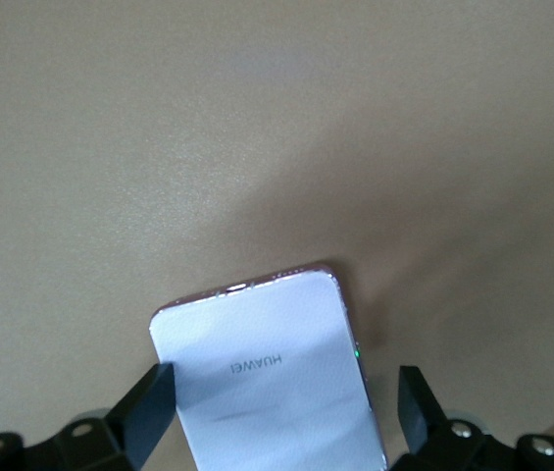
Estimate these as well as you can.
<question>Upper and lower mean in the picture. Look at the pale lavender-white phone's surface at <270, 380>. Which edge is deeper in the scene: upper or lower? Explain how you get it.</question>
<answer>Normal (right, down, forward): (-0.10, 0.10, -0.99)
Result: The lower edge</answer>
